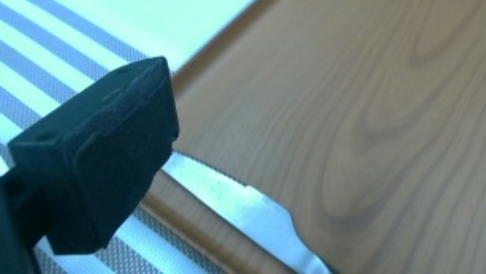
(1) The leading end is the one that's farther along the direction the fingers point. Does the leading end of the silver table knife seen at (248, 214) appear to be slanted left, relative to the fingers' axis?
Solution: yes
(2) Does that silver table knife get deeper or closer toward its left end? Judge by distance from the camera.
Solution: deeper
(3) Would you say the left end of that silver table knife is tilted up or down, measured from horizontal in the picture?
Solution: up
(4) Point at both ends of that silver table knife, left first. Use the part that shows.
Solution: (169, 155) and (328, 273)
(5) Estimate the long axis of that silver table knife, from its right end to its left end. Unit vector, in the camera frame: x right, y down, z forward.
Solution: (-0.76, -0.52, 0.38)
